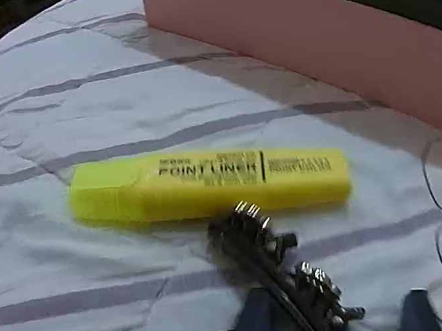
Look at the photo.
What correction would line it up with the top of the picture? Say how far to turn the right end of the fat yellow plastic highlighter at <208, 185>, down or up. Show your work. Ends: right <351, 174>; left <67, 197>
Result: Turn it 5° down
